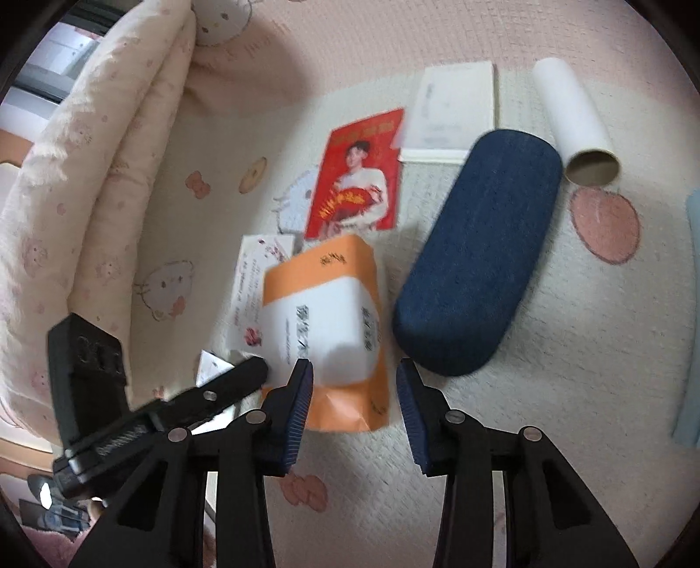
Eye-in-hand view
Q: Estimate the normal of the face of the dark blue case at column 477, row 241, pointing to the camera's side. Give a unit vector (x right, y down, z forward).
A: x=-0.53, y=-0.22, z=-0.82
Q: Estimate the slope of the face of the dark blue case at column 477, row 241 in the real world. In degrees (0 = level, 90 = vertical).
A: 3 deg
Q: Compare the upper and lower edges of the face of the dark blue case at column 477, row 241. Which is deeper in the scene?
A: the upper edge
